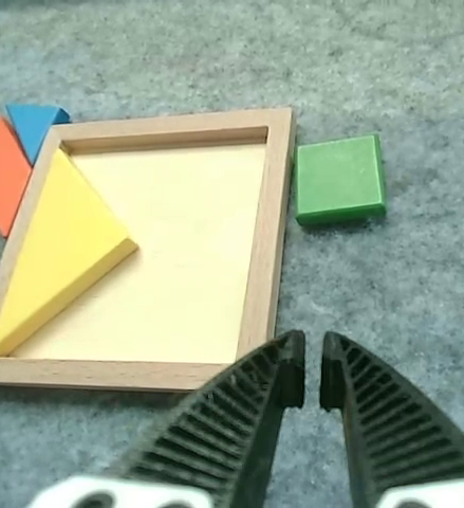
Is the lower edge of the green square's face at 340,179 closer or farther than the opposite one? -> Closer
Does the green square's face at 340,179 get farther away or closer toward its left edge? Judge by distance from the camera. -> Farther away
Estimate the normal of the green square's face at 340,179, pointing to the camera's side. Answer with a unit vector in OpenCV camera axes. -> [-0.37, -0.41, -0.84]
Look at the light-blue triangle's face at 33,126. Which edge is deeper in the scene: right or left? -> The left edge
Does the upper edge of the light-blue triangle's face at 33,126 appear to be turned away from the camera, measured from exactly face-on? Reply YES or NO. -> YES
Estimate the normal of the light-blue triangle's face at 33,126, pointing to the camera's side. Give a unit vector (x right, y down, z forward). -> [-0.35, -0.39, -0.85]
